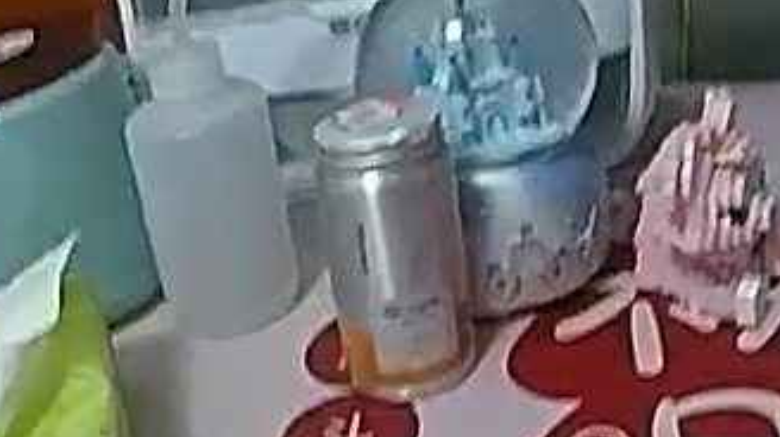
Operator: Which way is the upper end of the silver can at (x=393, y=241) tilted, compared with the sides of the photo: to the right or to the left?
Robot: to the left
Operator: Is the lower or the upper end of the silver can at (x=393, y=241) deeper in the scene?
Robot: the lower end
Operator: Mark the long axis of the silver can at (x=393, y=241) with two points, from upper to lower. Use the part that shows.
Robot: (x=372, y=93) and (x=417, y=389)
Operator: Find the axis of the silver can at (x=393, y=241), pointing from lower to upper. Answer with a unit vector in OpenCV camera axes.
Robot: [-0.16, -0.93, -0.32]
